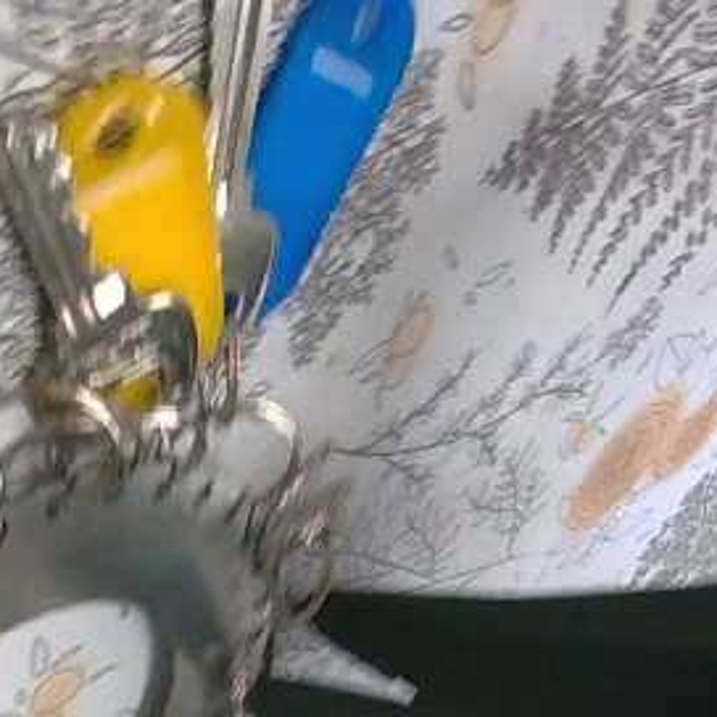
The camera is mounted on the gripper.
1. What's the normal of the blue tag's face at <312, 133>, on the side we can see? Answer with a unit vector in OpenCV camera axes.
(0.67, 0.44, -0.59)
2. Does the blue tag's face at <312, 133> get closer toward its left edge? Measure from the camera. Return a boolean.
true
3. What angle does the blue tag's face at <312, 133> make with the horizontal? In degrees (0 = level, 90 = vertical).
9°
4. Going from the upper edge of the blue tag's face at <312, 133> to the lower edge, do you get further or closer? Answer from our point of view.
further
